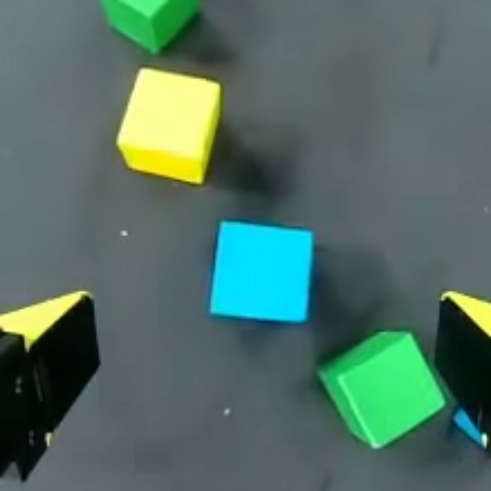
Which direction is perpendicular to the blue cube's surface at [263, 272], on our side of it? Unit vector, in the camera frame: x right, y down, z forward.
[0.01, -0.13, -0.99]

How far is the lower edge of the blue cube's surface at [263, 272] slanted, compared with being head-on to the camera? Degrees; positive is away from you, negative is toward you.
-4

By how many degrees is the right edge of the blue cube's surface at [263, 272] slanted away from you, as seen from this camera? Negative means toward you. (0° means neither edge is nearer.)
3

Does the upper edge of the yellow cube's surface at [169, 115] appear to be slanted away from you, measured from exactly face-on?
Yes

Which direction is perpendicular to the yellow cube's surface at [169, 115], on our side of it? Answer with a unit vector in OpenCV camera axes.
[0.06, -0.12, -0.99]

